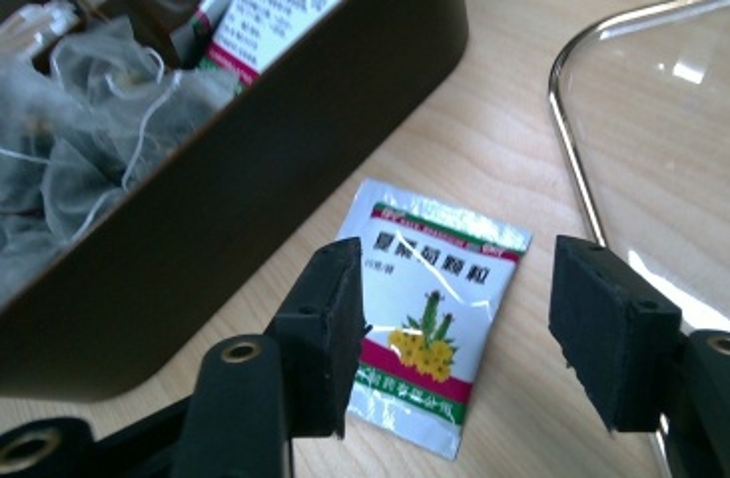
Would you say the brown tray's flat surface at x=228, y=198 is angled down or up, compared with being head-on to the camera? Down
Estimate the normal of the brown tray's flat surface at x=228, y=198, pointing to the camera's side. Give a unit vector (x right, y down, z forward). x=0.66, y=0.55, z=-0.50
